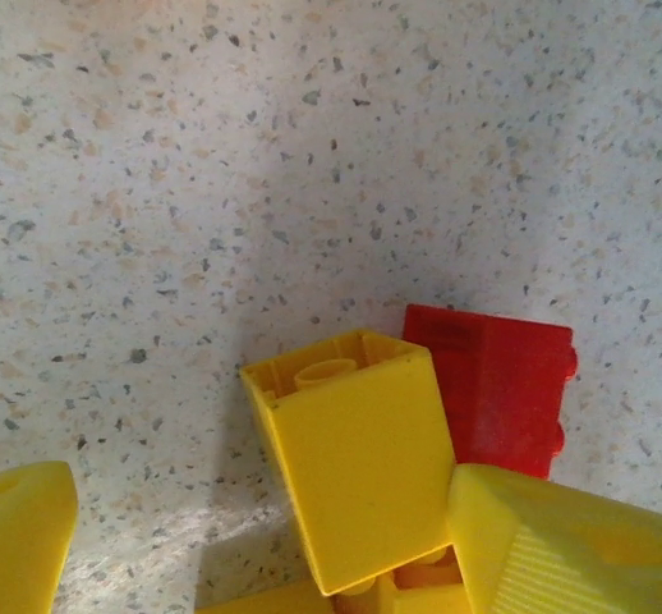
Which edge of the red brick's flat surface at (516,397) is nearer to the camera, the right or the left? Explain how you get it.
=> Normal (right, down, forward): (0.32, 0.08, -0.94)
Result: Left
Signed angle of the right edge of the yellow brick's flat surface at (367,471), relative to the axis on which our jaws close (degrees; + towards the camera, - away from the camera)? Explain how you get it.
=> Normal (right, down, forward): (0.28, 0.07, -0.96)
Line between the fingertips: (0.99, 0.00, 0.13)
Result: -9
